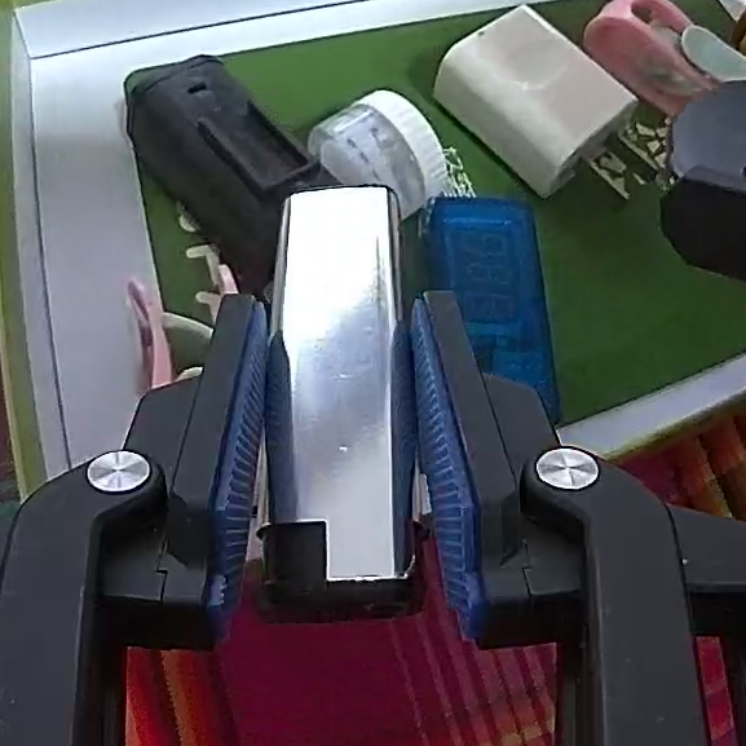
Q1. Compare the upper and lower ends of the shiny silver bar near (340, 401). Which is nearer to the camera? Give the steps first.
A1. Ends: lower (344, 612); upper (336, 188)
Axis, upper to lower (right, down, forward): (0.04, 0.85, -0.52)
Result: lower

